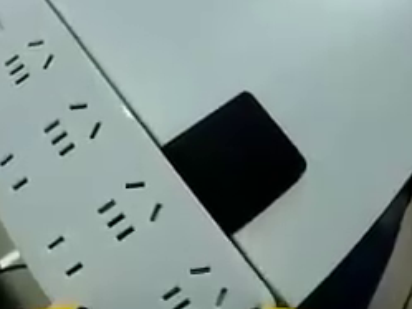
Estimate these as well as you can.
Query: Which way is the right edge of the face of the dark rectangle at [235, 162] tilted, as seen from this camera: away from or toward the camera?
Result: Away.
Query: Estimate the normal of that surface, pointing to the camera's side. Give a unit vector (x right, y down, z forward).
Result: (0.20, -0.30, -0.93)
